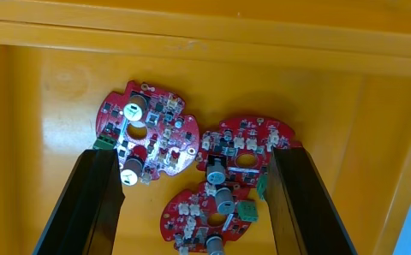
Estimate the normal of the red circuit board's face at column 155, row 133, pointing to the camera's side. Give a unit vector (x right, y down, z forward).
x=-0.11, y=0.59, z=-0.80
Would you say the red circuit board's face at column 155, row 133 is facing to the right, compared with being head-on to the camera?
No.
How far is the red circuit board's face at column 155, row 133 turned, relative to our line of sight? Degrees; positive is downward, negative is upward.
38
